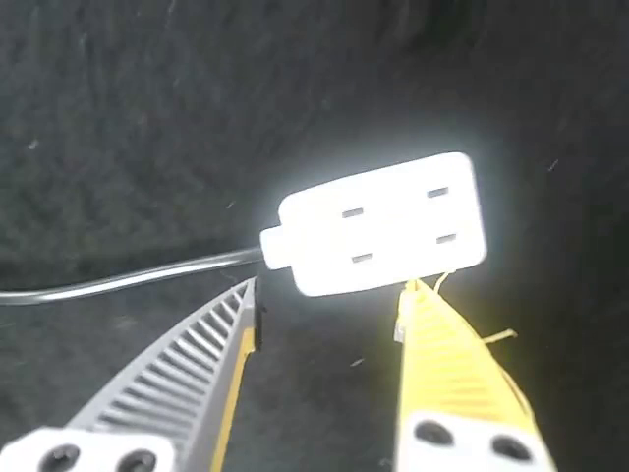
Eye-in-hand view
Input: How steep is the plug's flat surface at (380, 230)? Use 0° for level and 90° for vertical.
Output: 3 degrees
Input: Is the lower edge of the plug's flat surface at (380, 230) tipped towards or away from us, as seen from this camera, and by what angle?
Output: away by 8 degrees
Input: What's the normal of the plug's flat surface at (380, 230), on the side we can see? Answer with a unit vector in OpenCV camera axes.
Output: [-0.05, 0.15, -0.99]
